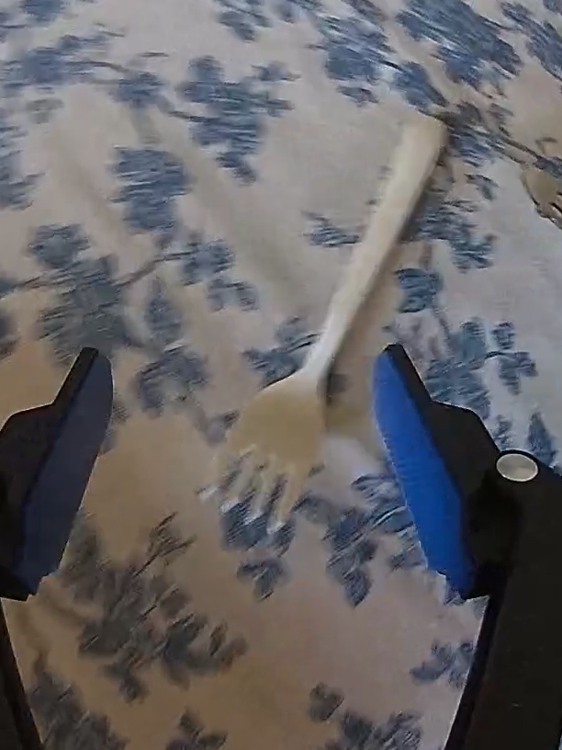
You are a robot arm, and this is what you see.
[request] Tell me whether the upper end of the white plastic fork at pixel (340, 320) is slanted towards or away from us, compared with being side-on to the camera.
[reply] away
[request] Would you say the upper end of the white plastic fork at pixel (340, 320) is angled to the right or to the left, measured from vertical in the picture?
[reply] right
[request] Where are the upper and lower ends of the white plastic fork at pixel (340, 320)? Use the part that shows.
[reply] (432, 117) and (235, 516)
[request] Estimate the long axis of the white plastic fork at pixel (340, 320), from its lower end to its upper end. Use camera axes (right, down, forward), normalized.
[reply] [0.46, -0.86, 0.24]
